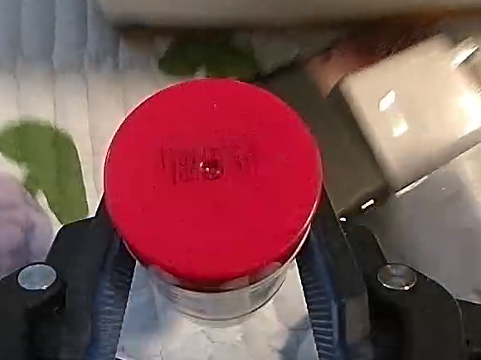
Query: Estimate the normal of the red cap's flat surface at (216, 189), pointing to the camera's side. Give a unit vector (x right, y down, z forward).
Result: [0.01, -0.25, -0.97]
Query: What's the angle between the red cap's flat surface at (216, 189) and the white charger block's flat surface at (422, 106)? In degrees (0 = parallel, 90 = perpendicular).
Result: 4°
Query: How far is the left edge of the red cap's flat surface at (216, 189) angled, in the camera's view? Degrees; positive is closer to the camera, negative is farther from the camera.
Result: -2
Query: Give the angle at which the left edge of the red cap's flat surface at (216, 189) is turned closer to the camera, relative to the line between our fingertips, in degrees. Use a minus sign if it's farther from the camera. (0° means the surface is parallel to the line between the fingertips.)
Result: -3
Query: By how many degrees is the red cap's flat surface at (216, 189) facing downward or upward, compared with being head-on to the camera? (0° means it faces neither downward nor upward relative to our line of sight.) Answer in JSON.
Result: {"direction": "up", "degrees": 14}
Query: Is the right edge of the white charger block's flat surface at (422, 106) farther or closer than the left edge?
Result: Farther
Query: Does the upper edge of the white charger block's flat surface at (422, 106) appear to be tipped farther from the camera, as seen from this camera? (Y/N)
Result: Y
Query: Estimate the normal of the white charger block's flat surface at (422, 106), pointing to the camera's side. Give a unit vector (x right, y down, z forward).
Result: [0.08, -0.24, -0.97]
